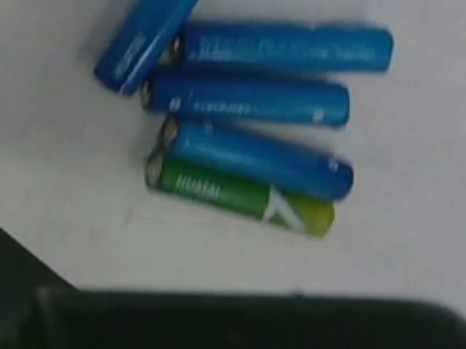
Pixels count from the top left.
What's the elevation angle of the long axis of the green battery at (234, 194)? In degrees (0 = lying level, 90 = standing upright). 1 degree.
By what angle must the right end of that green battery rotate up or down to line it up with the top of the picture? Turn it up by 17 degrees.
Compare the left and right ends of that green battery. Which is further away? Right.
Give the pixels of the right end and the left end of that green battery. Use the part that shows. (331, 224) and (145, 167)
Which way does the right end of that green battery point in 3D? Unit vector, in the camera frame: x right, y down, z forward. x=0.85, y=0.26, z=0.47
